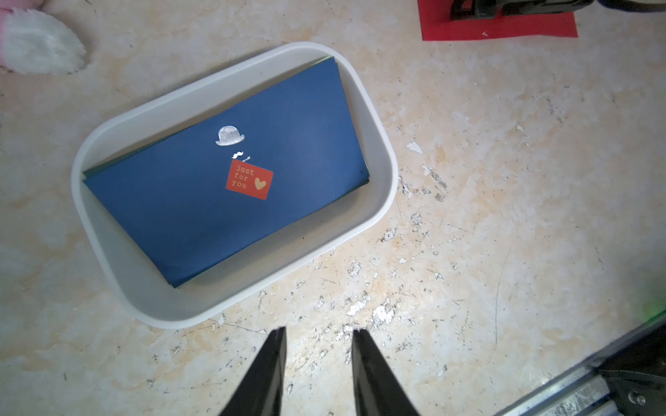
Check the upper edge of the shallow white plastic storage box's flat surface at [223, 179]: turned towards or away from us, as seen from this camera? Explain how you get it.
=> Normal (right, down, forward): x=0.33, y=0.32, z=-0.89
Result: Towards.
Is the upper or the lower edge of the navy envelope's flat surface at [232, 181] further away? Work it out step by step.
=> Normal (right, down, forward): x=0.33, y=0.32, z=-0.89
Result: Lower.
